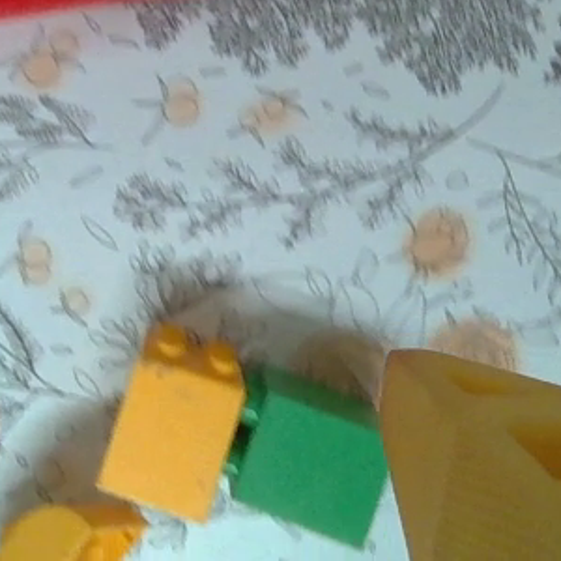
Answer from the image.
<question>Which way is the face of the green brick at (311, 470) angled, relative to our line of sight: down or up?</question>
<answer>Down</answer>
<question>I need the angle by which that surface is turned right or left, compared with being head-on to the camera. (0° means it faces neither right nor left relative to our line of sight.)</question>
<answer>8 degrees right</answer>
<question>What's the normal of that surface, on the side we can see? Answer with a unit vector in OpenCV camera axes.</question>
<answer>(0.10, 0.16, -0.98)</answer>
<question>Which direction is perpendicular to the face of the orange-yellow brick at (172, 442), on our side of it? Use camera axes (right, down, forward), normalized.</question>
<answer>(0.12, 0.15, -0.98)</answer>
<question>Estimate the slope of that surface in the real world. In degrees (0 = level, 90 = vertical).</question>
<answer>0 degrees</answer>
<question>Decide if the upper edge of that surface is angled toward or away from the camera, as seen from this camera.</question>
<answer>Toward</answer>
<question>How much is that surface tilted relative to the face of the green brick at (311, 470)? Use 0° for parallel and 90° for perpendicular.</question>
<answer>1 degree</answer>
